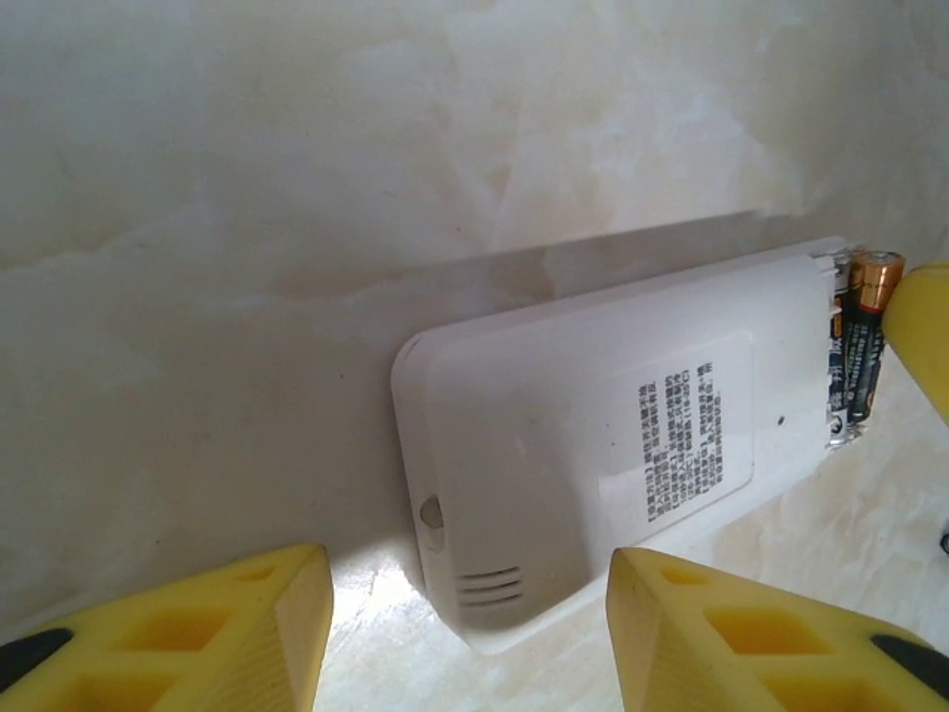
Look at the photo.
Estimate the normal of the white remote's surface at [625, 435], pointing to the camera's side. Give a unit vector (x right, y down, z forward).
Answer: x=0.49, y=0.12, z=-0.86
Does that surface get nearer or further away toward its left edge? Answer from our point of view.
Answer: Nearer.
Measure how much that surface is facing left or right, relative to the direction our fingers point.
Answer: Right by 30 degrees.
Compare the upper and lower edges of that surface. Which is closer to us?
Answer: The upper edge.
